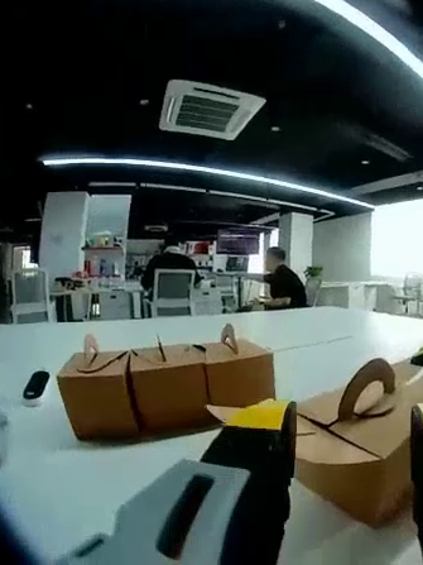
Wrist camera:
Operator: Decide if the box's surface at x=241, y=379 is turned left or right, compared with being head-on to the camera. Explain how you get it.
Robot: Normal (right, down, forward): (0.25, 0.03, -0.97)
Result: Right.
